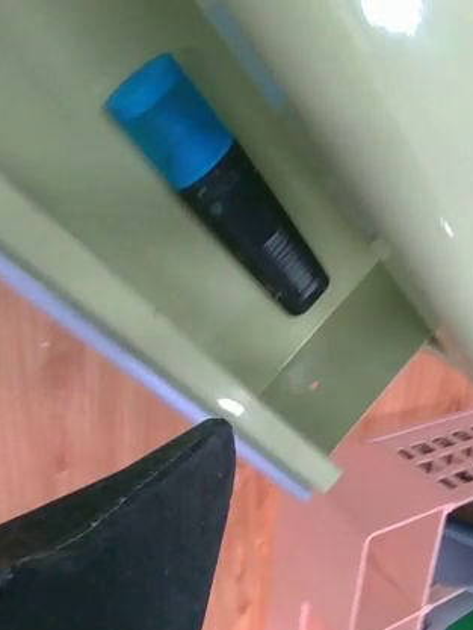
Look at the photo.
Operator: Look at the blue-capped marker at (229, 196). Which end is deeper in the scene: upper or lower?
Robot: lower
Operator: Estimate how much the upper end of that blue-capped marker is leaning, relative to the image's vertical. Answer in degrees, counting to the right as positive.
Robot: -38
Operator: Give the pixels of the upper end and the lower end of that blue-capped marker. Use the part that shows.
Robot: (134, 72) and (313, 304)
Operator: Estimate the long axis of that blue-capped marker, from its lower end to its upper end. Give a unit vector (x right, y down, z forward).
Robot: x=-0.55, y=-0.61, z=-0.58
